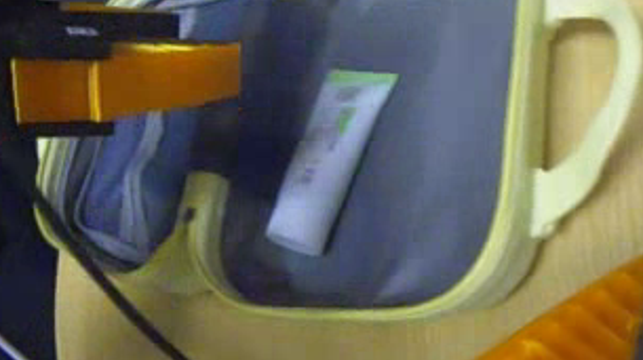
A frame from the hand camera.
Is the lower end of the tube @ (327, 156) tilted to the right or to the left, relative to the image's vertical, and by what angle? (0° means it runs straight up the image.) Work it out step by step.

Ends: lower (293, 251); upper (368, 62)
Result: 22° to the left

